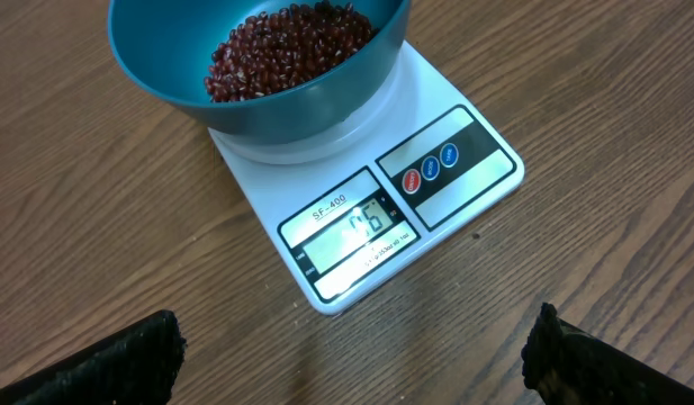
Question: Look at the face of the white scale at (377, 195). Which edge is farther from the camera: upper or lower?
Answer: The upper edge.

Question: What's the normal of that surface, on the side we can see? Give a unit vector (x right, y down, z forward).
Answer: x=-0.13, y=-0.30, z=-0.95

